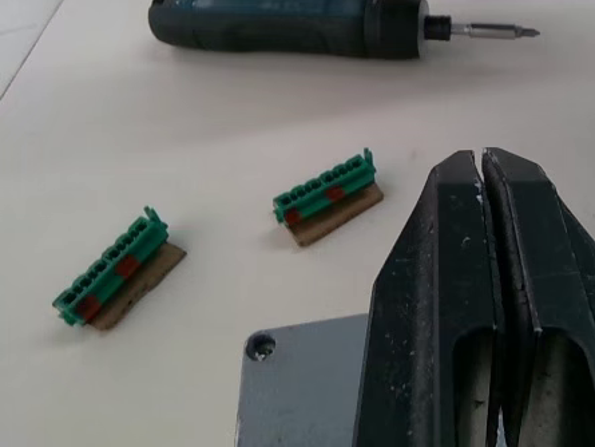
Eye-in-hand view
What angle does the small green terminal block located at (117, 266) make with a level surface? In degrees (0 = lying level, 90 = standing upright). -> 1°
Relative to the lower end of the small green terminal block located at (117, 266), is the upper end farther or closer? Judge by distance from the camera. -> farther
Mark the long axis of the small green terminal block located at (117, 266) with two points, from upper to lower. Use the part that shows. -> (163, 217) and (64, 320)
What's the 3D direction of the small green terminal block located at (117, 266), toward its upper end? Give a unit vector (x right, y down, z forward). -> x=0.55, y=-0.74, z=0.39
